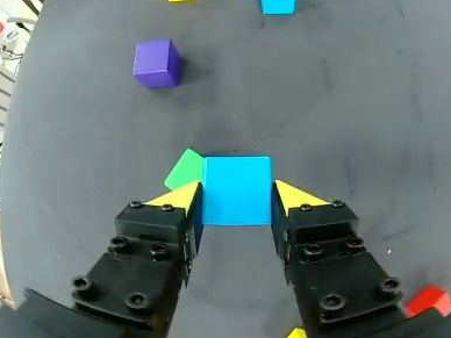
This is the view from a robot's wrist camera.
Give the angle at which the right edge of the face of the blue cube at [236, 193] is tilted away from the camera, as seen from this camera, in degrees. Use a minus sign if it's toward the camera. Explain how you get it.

Normal (right, down, forward): [-0.08, -0.17, -0.98]
Result: -2

